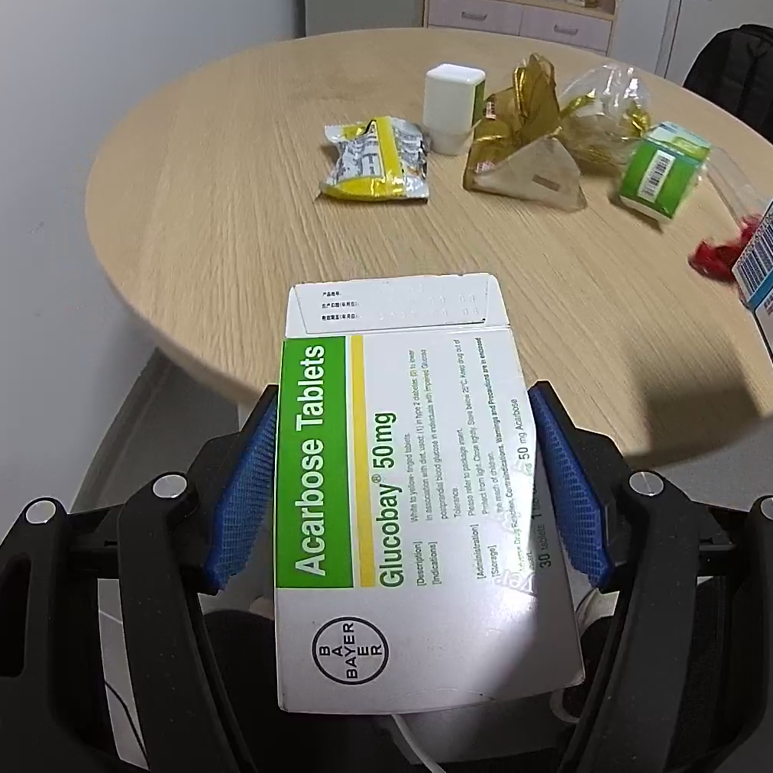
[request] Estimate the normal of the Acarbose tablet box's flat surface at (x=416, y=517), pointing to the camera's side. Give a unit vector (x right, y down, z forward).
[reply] (-0.02, -0.49, -0.87)
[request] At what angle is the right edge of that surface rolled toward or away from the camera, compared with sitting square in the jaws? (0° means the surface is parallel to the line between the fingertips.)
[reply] 0 deg
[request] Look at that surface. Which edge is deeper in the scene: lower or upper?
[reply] upper
